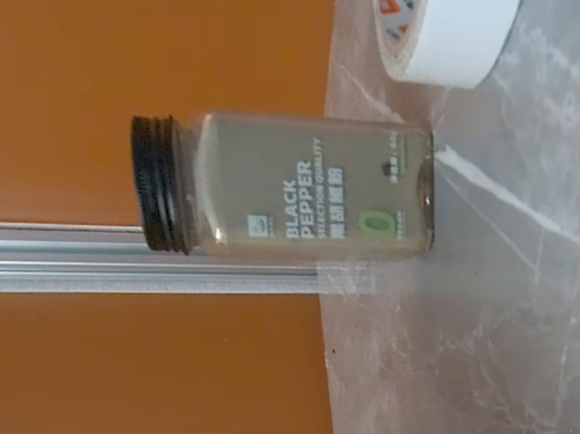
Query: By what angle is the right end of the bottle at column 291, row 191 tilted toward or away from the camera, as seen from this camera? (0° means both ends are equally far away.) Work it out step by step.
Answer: Ends: right column 433, row 195; left column 136, row 186
Axis, left to right (right, down, forward): (1.00, -0.03, 0.05)
Result: Away by 3 degrees
